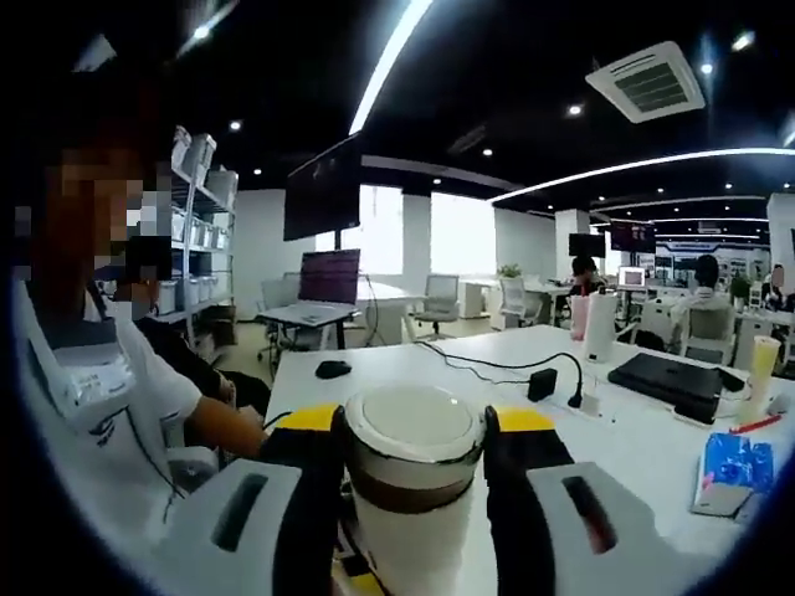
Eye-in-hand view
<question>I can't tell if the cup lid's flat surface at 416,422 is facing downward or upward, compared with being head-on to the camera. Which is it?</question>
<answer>Up.</answer>
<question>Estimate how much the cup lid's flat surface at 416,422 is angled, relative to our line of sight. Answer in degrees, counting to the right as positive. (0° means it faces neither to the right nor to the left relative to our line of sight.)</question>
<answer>8</answer>
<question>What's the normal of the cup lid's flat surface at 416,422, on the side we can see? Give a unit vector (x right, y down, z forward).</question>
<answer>(0.07, -0.95, -0.31)</answer>
